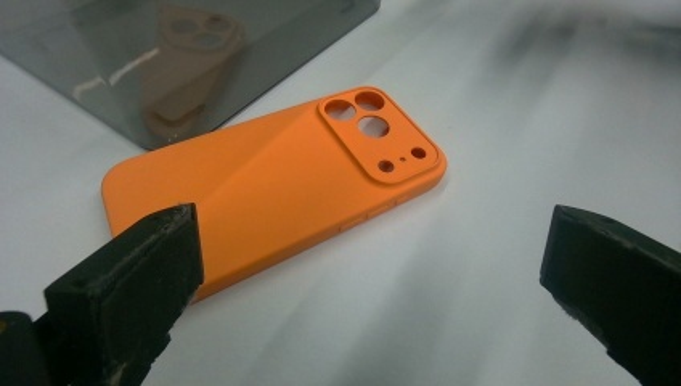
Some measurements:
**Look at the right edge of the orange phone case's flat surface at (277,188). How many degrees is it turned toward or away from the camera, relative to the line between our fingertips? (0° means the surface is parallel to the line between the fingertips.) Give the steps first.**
Normal (right, down, forward): [0.08, -0.56, -0.82]
Line between the fingertips: [1.00, 0.00, 0.00]
Result: away by 5 deg

